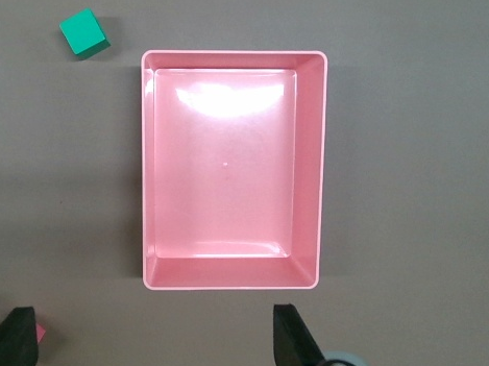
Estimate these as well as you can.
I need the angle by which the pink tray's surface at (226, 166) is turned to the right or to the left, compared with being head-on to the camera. 6 degrees to the right
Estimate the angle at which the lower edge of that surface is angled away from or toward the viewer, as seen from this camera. 7 degrees away from the viewer
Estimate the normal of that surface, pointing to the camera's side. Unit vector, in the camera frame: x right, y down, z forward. [0.15, 0.16, -0.98]
